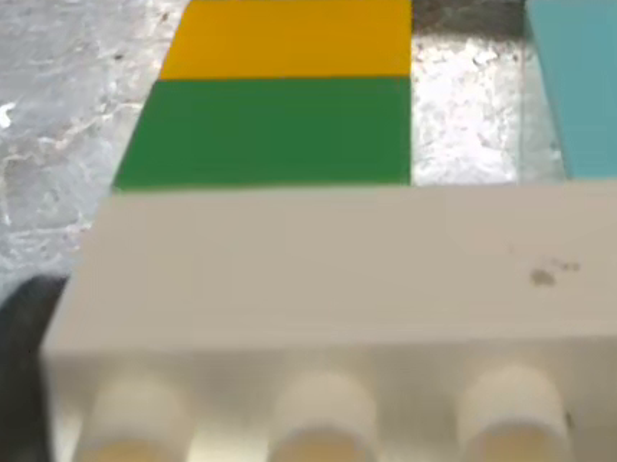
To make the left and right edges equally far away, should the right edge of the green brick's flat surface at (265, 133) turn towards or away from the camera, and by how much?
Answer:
turn it 1° away from the camera
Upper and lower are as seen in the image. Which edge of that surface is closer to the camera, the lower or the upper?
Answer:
the lower edge
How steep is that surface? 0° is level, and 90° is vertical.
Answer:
87°
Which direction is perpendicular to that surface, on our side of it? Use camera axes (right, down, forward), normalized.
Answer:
(0.00, -0.74, -0.67)
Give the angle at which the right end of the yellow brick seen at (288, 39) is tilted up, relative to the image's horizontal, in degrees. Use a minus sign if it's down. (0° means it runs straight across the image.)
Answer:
2
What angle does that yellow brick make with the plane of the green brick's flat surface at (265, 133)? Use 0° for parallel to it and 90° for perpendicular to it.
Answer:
1°
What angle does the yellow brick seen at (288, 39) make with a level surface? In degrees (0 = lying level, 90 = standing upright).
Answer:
7°
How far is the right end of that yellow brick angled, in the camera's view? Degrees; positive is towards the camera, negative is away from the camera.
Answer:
-1
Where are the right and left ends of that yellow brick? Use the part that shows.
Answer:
(412, 35) and (160, 44)
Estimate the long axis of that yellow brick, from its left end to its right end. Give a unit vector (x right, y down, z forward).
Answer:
(1.00, -0.04, 0.03)
